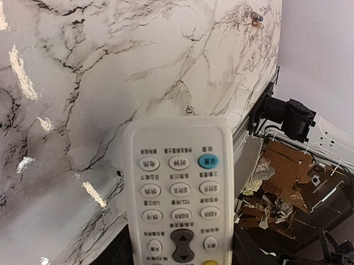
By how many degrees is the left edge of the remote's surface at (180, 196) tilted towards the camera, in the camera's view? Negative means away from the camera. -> 4
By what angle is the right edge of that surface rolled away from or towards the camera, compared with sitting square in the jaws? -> 5° away
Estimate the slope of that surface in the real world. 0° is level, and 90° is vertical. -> 58°
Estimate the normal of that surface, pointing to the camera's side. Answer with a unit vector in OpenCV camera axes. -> (0.06, -0.12, -0.99)
